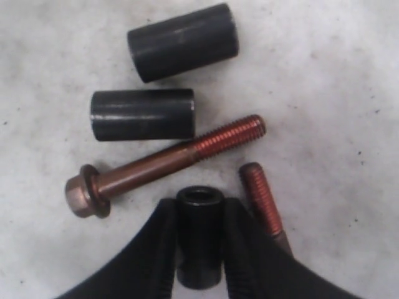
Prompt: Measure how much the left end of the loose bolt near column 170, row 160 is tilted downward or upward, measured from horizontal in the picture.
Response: 22 degrees down

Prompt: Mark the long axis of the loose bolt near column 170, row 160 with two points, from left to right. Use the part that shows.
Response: column 67, row 203 and column 264, row 122

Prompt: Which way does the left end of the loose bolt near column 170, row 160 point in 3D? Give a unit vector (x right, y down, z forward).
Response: (-0.93, 0.38, -0.03)

